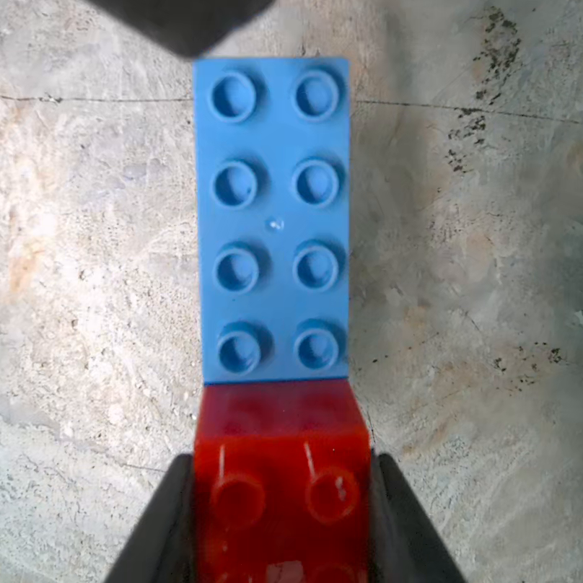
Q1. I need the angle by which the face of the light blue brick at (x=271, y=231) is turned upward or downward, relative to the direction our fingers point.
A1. Up by 21 degrees.

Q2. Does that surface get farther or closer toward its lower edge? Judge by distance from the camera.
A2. Farther.

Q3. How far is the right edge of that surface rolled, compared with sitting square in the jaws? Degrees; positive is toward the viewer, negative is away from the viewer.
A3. -4

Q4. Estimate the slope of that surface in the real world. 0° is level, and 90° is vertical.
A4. 1 degree.

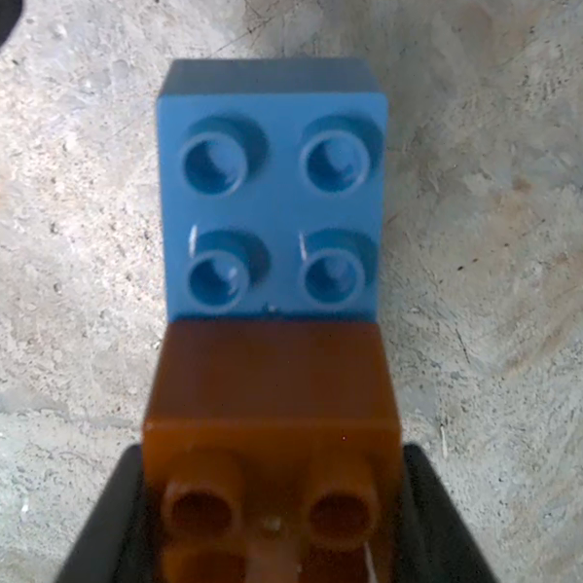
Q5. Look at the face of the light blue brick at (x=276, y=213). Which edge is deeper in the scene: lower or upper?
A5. Lower.

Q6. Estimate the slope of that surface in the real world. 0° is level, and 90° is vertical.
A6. 9 degrees.

